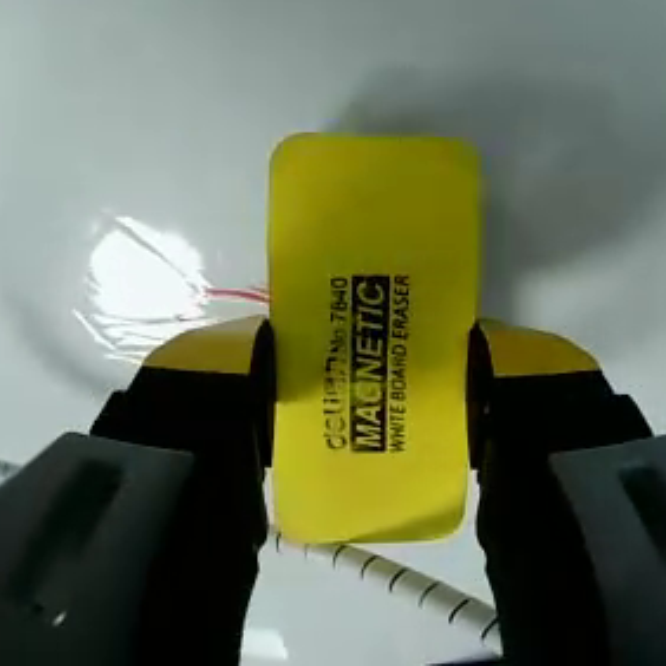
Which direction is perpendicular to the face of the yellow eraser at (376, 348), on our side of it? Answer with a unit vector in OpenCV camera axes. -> x=-0.05, y=0.24, z=-0.97
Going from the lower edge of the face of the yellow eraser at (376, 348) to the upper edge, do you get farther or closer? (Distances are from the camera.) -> Closer.
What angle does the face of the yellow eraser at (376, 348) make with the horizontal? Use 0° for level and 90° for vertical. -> 10 degrees.
